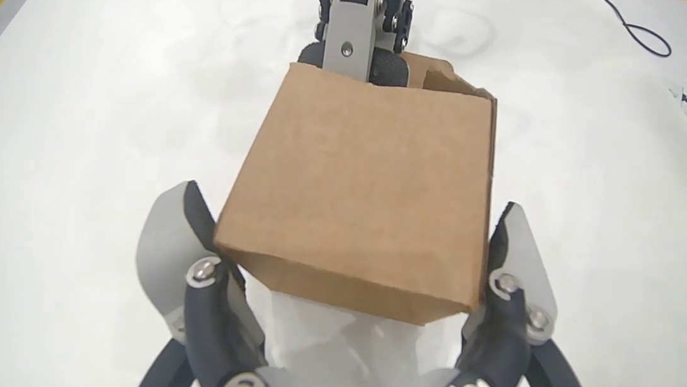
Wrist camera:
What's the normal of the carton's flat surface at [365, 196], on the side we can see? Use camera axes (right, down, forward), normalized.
x=-0.02, y=-0.48, z=-0.87

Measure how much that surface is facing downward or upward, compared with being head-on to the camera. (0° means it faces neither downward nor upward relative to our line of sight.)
Up by 28°.

